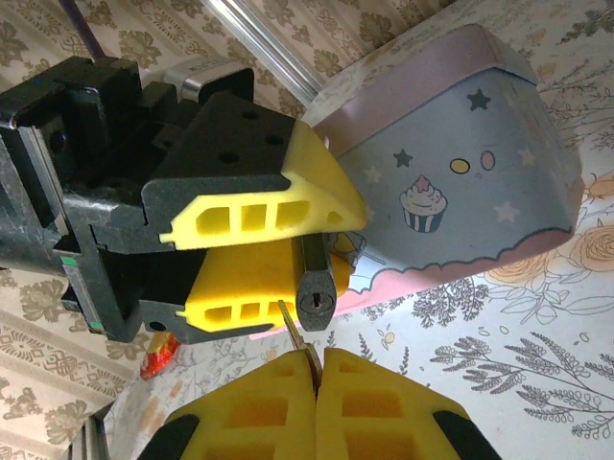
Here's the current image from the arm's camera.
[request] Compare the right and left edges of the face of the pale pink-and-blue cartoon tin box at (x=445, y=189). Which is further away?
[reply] The left edge.
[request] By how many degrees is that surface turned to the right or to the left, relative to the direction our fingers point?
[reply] To the left by 28°.
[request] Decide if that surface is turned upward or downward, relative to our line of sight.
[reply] Downward.
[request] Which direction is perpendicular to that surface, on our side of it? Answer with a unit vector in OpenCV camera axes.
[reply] (-0.47, 0.34, -0.81)
